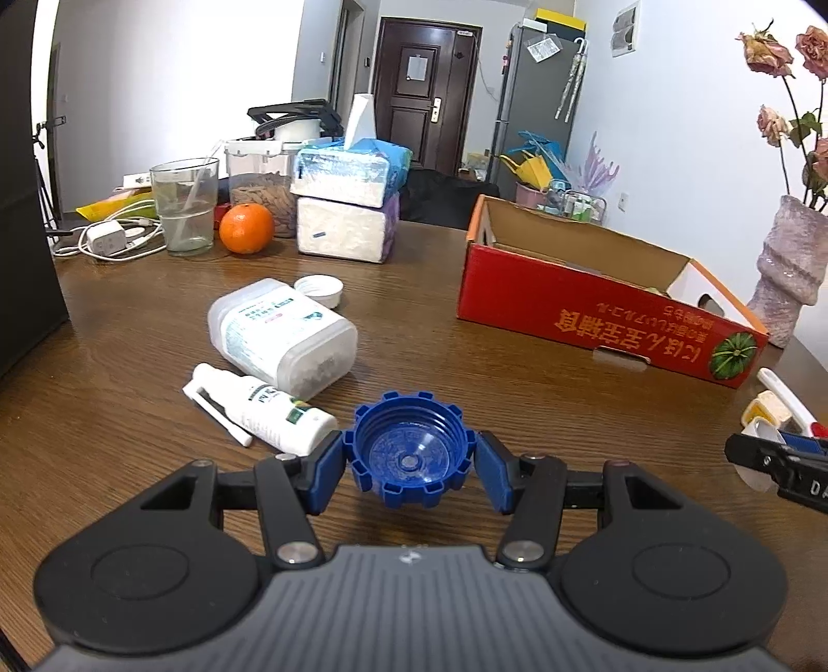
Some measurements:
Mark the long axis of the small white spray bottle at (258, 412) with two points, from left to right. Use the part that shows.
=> (188, 377) and (331, 444)
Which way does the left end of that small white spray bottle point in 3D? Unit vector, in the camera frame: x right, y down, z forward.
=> x=-0.91, y=-0.23, z=0.34
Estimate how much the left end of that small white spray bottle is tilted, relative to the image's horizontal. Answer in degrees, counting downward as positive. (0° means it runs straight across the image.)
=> -25
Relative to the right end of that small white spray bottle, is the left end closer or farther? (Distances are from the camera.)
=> Farther
